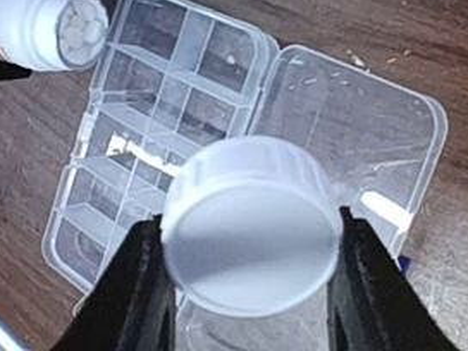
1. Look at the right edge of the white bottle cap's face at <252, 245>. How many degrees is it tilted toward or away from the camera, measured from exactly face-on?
Away by 2 degrees.
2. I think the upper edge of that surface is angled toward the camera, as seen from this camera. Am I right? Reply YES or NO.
YES
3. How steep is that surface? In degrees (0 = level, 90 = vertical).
35 degrees.
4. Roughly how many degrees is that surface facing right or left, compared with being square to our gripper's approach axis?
Right by 2 degrees.
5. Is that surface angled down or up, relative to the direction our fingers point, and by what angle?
Up by 18 degrees.
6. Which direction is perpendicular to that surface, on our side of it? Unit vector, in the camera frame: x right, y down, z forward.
x=0.00, y=0.48, z=-0.88
